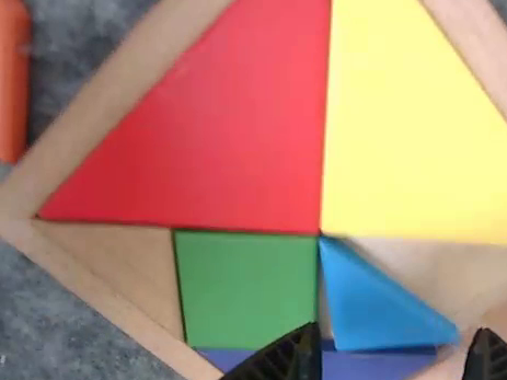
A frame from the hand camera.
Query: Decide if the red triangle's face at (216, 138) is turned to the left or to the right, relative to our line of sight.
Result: Left
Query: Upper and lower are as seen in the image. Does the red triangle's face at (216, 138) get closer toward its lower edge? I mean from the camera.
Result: No
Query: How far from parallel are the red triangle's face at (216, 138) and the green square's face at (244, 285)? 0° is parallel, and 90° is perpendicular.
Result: 1 degree
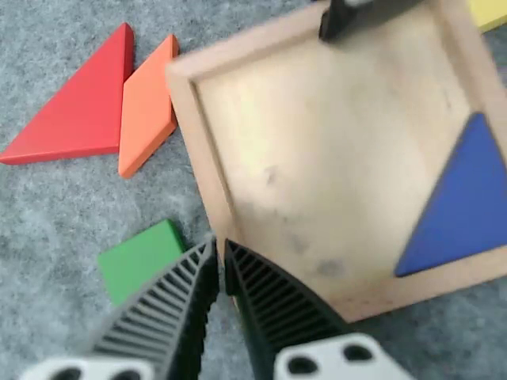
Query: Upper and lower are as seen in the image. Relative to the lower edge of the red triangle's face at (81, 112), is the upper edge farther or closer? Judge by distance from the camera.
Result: Farther
